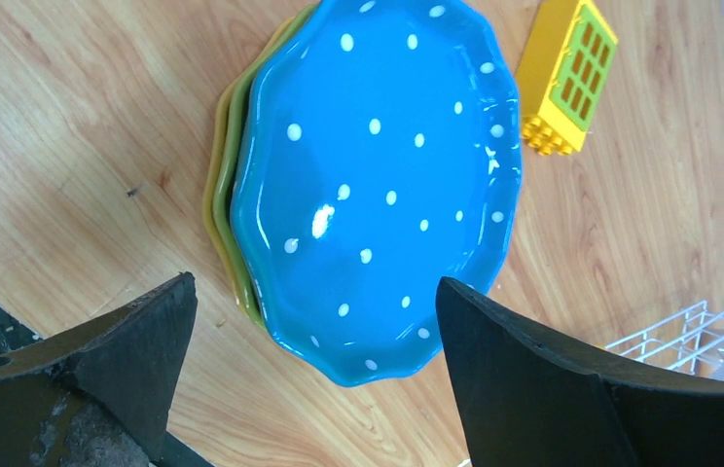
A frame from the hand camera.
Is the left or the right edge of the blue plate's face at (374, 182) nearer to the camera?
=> Left.
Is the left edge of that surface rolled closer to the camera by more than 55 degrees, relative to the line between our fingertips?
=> No.
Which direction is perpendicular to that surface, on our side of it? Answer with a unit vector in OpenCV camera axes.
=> x=0.67, y=0.17, z=-0.72
